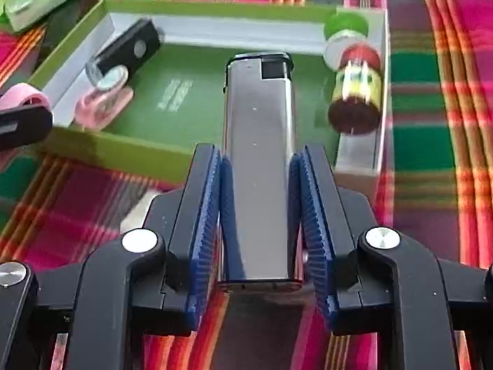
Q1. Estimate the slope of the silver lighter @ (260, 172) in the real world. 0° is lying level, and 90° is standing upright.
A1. 14°

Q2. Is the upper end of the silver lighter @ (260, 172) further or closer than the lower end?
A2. further

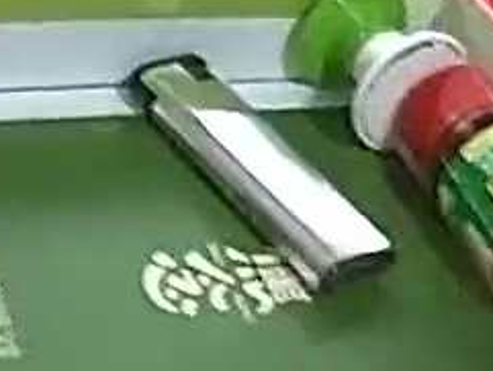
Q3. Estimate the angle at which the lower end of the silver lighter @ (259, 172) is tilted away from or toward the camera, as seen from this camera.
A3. toward the camera by 33°

